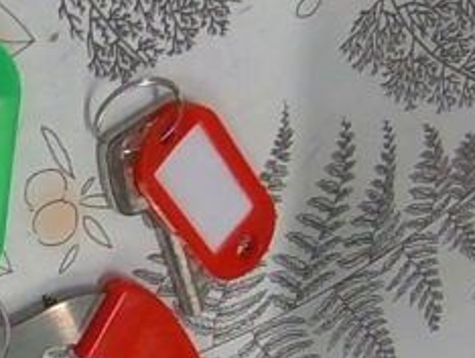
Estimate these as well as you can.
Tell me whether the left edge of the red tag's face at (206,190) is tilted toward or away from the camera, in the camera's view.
toward the camera

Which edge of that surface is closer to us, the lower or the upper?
the upper edge

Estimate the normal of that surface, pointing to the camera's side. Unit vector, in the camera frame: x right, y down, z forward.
[0.69, 0.23, -0.69]

